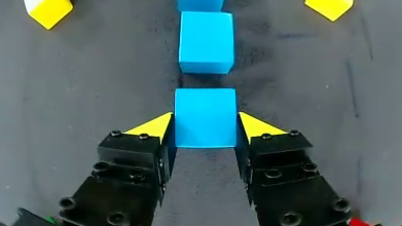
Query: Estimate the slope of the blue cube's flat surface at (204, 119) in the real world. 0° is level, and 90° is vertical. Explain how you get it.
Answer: Normal (right, down, forward): (0.00, -0.08, -1.00)
Up: (0.01, -0.01, -1.00)
Result: 4 deg
